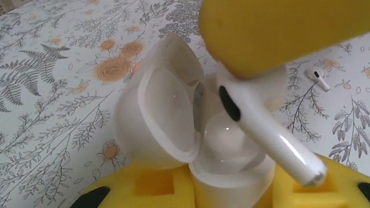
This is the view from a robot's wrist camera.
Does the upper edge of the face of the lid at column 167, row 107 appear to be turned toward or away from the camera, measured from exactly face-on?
away
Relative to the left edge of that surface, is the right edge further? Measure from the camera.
yes
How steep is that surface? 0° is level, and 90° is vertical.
59°
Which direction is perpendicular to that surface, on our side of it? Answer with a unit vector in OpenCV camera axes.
x=0.77, y=-0.51, z=-0.39
